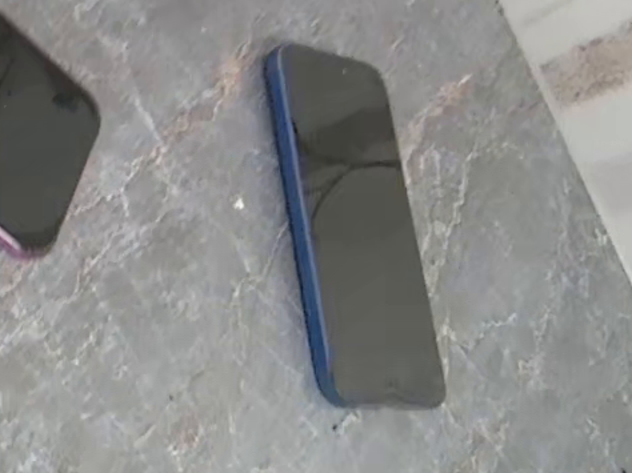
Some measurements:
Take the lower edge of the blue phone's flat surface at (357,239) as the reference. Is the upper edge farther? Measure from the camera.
yes
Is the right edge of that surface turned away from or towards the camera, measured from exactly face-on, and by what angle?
54° away
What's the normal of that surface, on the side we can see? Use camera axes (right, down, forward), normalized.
x=0.77, y=-0.22, z=-0.60
